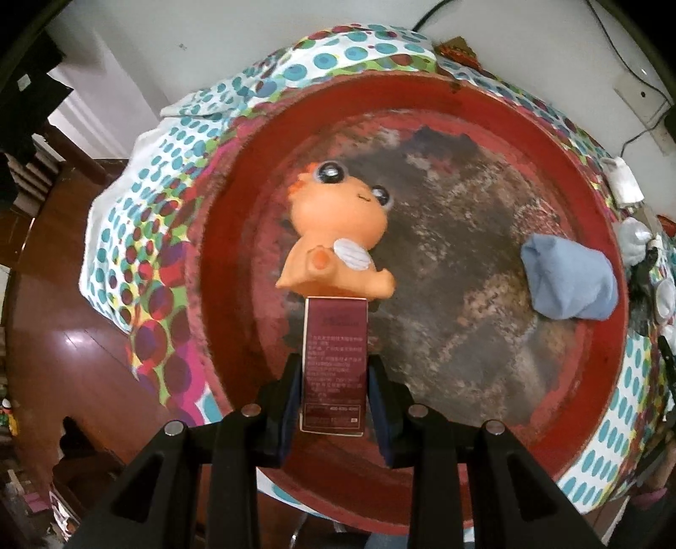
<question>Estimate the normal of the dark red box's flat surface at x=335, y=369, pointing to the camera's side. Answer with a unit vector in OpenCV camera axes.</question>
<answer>x=0.03, y=-0.29, z=-0.96</answer>
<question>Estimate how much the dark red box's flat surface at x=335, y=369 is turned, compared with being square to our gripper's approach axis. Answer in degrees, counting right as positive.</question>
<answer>0</answer>
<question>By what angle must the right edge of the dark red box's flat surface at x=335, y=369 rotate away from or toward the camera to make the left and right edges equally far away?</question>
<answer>Turn it 1 degree toward the camera.</answer>
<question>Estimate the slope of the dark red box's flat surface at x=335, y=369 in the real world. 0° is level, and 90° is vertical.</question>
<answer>2 degrees.</answer>
